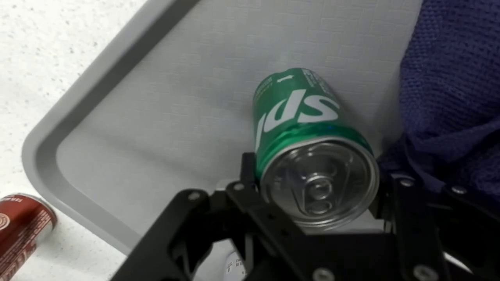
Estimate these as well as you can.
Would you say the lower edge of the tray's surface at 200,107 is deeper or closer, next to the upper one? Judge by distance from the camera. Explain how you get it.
Normal (right, down, forward): (-0.06, 0.50, -0.86)
Result: Deeper
